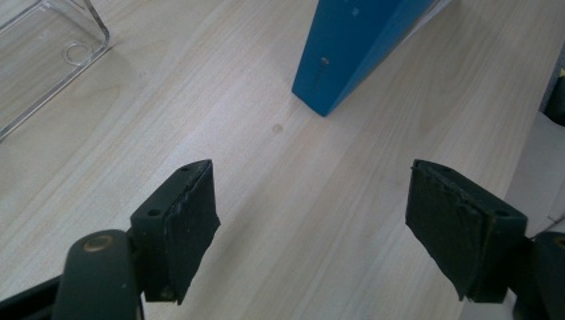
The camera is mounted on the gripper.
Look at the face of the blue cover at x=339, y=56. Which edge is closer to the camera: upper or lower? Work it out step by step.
Normal (right, down, forward): (-0.60, 0.75, -0.29)
Result: Upper
